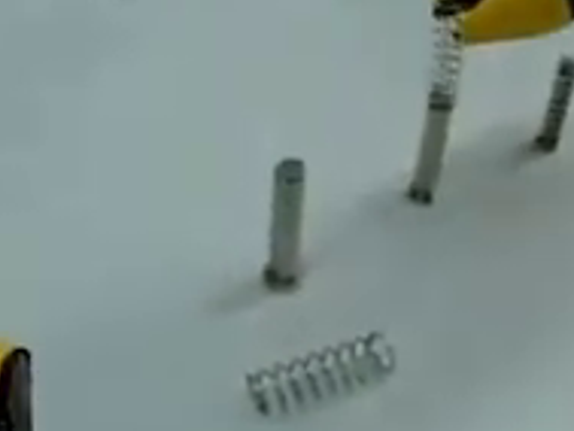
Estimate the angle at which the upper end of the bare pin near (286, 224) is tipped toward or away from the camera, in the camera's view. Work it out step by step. Ends: upper (291, 158); lower (282, 290)
Axis, lower to upper (right, down, forward): [0.06, -0.76, -0.65]
Result: Toward by 42°
